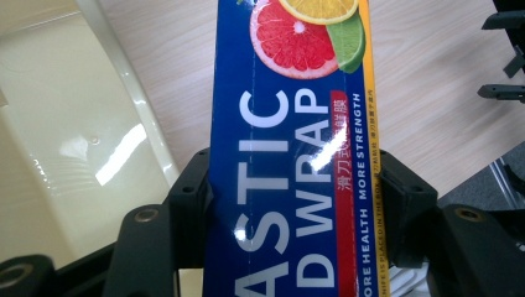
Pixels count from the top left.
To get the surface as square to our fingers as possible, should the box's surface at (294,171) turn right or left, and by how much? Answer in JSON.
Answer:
{"turn": "left", "degrees": 2}
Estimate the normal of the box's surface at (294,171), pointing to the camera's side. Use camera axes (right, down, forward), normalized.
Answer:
[0.03, -0.21, -0.98]
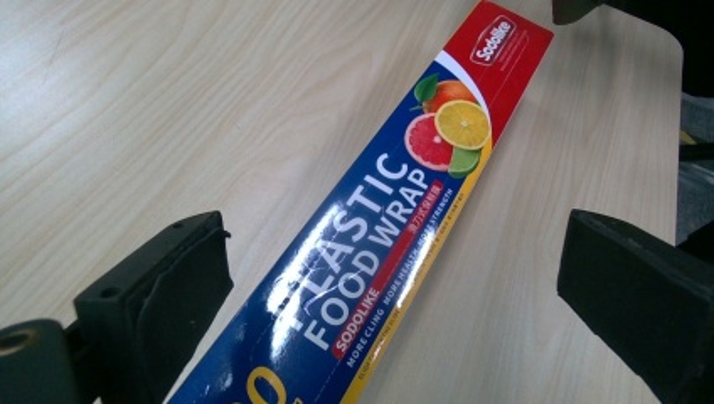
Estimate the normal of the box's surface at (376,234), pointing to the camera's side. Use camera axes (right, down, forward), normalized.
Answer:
[0.11, -0.43, -0.90]
